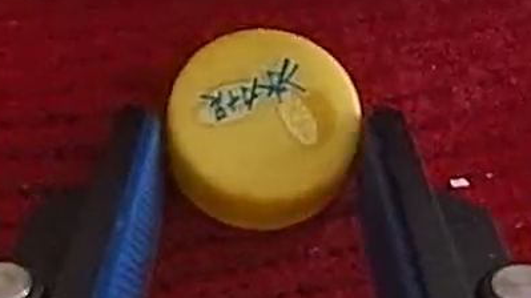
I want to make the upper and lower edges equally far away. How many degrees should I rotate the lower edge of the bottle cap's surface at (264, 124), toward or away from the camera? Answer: Turn it 20° away from the camera
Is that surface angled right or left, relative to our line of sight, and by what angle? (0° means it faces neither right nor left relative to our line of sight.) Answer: 9° right
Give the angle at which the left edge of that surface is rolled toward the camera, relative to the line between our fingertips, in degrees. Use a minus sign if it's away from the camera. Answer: 7
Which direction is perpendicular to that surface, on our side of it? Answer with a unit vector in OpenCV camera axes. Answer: (0.15, -0.32, -0.94)
